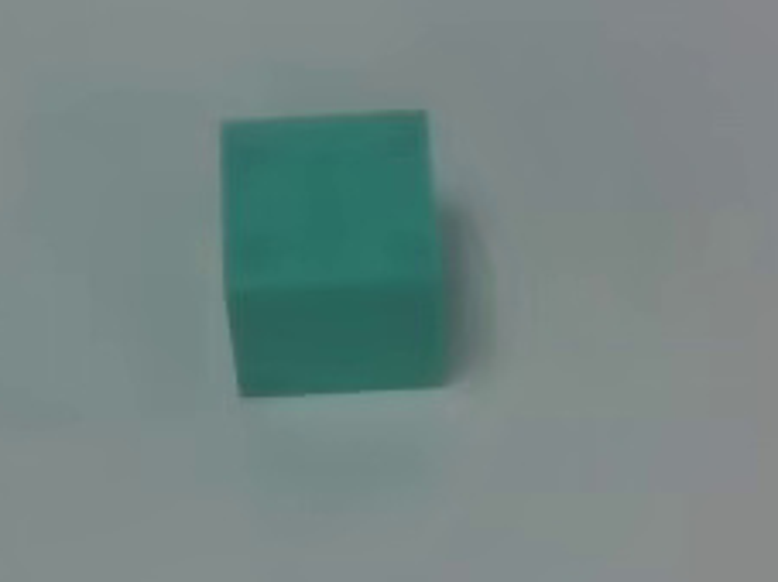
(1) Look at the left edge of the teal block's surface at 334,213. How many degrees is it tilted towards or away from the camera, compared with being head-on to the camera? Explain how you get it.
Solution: Normal (right, down, forward): [-0.02, -0.61, -0.79]
Result: away by 3°
